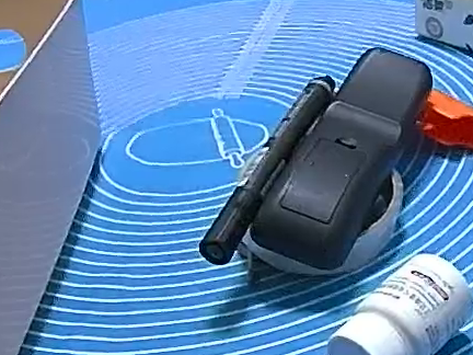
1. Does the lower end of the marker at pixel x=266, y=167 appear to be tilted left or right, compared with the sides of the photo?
left
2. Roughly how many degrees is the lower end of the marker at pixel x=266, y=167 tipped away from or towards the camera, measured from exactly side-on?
42° towards the camera
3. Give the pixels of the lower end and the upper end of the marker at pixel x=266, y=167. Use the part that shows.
x=206, y=260 and x=329, y=76
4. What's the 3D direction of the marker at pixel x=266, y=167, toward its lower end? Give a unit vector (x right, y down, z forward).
x=-0.44, y=0.63, z=-0.64
